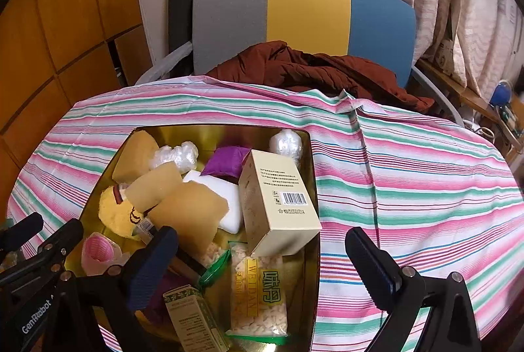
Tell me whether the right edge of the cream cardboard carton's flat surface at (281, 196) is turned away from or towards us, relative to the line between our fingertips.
away from us
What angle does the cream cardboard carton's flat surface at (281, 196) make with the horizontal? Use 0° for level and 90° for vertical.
20 degrees
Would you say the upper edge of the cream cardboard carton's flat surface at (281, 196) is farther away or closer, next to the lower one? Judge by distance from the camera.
farther away
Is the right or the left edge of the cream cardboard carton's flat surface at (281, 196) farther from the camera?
the right edge
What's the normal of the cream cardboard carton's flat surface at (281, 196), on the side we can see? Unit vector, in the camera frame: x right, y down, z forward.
(0.33, -0.69, -0.64)
